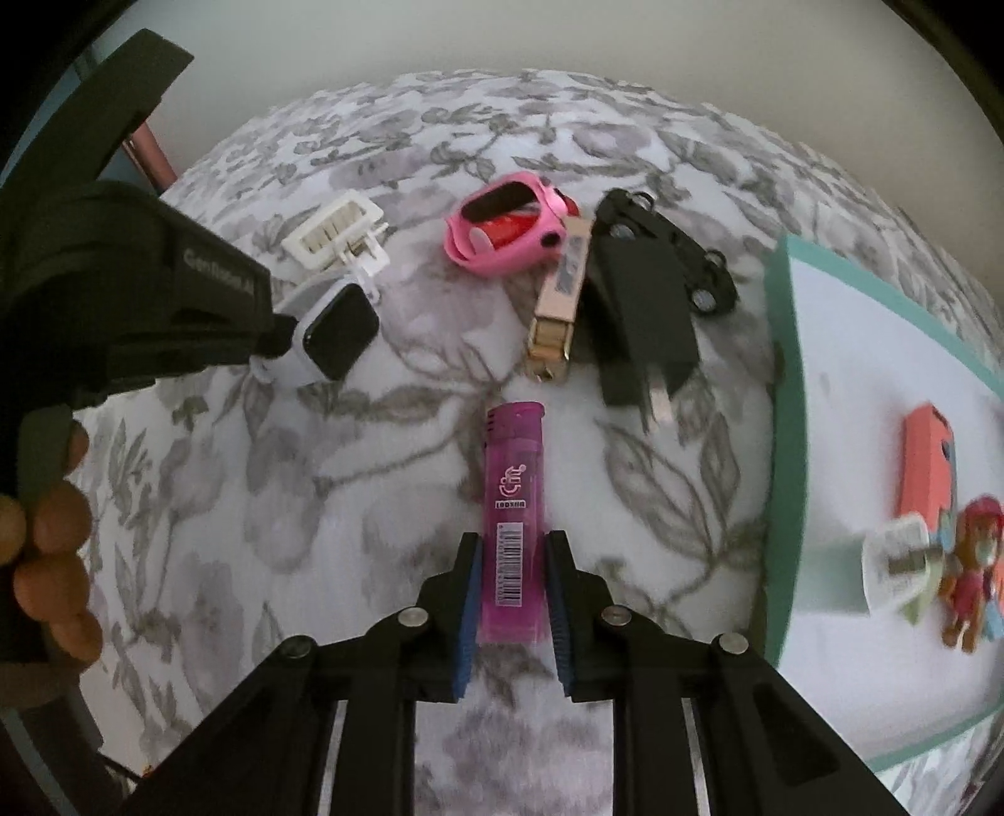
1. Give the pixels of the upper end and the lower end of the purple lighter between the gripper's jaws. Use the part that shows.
(515,401) and (512,642)
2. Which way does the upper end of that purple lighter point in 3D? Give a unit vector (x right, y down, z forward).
x=0.02, y=-0.90, z=0.44
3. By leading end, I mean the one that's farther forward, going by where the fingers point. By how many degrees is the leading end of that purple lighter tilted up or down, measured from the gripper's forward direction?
54° up
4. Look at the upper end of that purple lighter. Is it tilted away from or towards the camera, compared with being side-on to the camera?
Away
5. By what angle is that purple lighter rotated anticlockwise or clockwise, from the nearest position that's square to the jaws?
1° clockwise
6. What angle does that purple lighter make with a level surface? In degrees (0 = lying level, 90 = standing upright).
1°
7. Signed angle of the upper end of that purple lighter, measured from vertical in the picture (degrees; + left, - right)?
-1
